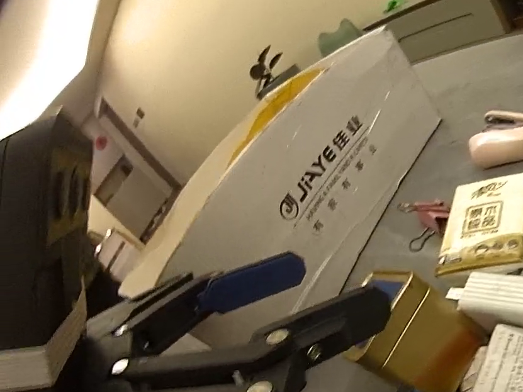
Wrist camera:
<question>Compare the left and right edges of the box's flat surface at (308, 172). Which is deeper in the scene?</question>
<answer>right</answer>
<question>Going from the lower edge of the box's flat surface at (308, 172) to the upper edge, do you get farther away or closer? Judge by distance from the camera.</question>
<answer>farther away</answer>
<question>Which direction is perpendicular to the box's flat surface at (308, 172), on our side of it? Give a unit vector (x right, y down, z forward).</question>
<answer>x=0.42, y=-0.11, z=-0.90</answer>
